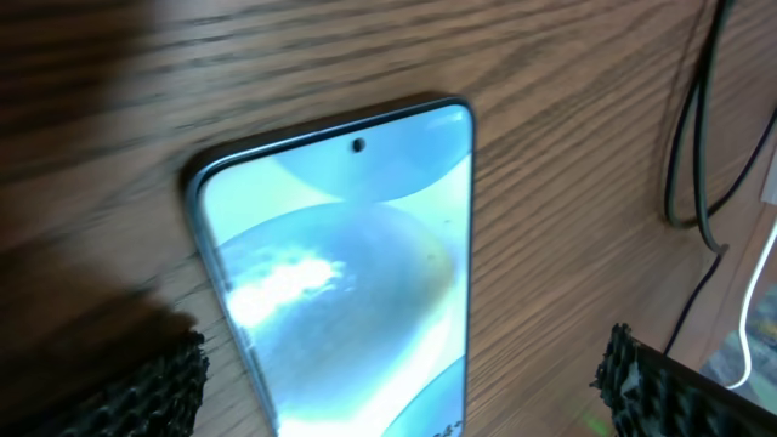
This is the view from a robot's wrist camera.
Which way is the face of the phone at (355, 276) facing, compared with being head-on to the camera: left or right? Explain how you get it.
Normal (right, down, forward): [0.54, 0.38, -0.75]
Result: Right

